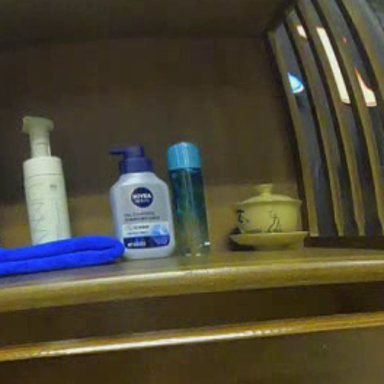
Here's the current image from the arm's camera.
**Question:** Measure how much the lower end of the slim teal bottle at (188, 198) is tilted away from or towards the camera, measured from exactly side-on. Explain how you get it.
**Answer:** Ends: lower (194, 255); upper (180, 141)
Axis, upper to lower (right, down, forward): [0.09, 0.99, -0.08]
Result: towards by 4 degrees

